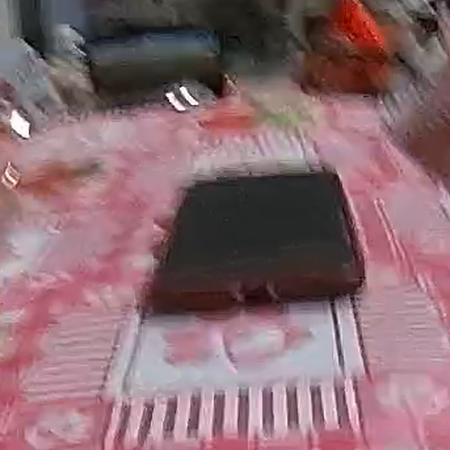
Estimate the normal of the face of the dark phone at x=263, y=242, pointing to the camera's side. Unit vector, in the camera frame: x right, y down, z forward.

x=-0.09, y=-0.94, z=-0.32

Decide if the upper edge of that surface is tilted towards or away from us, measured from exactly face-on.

away

